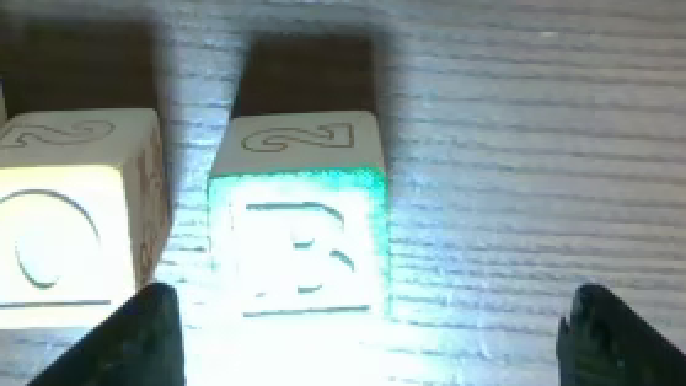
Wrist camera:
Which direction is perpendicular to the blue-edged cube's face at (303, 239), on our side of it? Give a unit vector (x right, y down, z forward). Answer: x=0.04, y=0.38, z=-0.92
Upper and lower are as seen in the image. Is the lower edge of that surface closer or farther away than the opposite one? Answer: Farther away
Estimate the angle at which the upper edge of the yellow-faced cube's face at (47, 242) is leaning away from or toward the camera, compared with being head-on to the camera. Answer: 27 degrees toward
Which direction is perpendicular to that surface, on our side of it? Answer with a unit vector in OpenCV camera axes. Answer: x=0.05, y=0.40, z=-0.91
